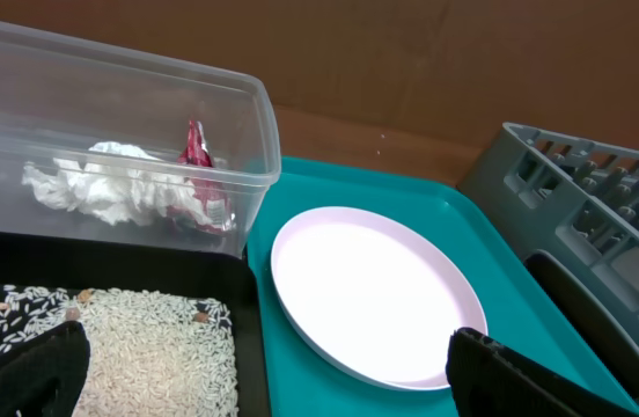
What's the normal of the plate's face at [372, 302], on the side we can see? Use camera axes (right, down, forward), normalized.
x=0.27, y=-0.73, z=-0.63
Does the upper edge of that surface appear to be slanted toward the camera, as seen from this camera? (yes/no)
no
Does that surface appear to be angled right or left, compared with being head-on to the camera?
right
